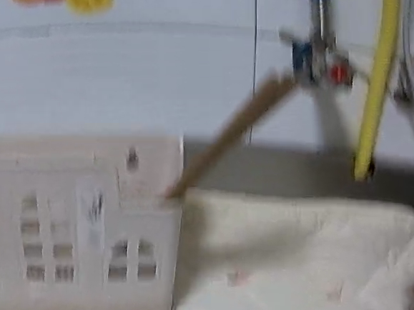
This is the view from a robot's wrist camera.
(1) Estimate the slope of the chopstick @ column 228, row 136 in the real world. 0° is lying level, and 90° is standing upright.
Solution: 52 degrees
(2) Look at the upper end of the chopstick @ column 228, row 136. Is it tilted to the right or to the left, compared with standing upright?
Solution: to the right
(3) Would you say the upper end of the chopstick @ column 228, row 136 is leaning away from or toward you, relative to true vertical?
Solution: toward me
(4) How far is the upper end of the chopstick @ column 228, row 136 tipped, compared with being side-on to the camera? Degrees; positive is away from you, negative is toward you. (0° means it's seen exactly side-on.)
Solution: -27
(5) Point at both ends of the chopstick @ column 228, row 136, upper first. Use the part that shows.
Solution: column 288, row 73 and column 167, row 200
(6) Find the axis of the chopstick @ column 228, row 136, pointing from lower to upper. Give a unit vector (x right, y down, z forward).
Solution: (0.61, -0.63, -0.49)
